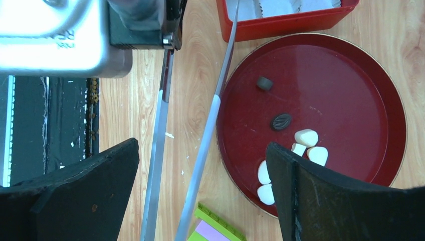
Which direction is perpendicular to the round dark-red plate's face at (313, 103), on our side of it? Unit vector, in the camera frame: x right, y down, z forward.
x=0.03, y=-0.06, z=-1.00
